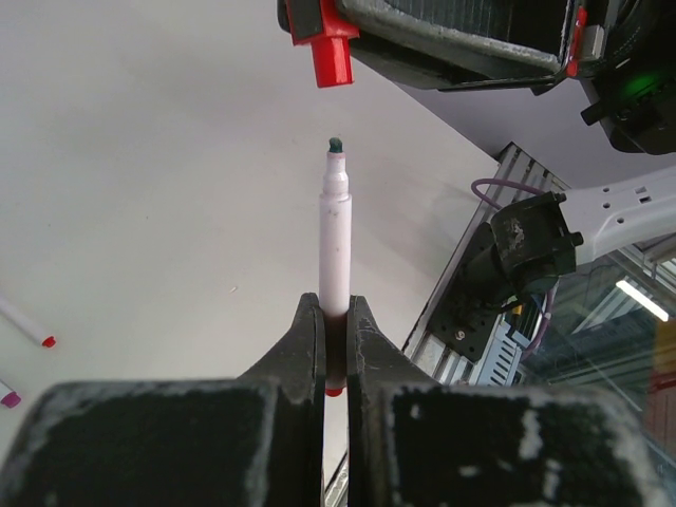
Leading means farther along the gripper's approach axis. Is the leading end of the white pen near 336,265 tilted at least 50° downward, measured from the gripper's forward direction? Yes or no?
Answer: no
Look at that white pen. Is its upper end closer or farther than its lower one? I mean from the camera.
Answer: closer
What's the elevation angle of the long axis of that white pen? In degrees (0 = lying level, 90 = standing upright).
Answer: 47°
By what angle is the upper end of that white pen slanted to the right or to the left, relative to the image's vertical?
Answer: 0°
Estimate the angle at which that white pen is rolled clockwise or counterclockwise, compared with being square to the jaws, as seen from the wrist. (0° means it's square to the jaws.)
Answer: 1° CW
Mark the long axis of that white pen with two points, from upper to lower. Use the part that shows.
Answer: 336,137 and 335,395
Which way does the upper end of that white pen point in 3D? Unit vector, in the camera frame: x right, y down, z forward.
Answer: x=0.01, y=-0.93, z=-0.36
